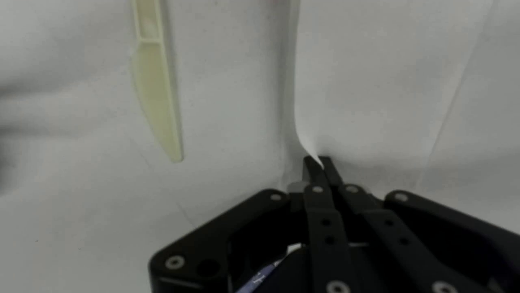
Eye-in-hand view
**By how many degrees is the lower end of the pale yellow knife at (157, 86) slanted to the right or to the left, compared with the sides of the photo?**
Right by 9 deg.

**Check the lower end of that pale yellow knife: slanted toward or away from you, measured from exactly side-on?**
Away.

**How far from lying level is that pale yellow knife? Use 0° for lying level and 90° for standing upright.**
0 deg.

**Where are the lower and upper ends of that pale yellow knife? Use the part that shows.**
(170, 163) and (143, 0)

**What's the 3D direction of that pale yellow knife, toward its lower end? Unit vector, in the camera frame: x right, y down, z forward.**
x=-0.03, y=0.84, z=0.55

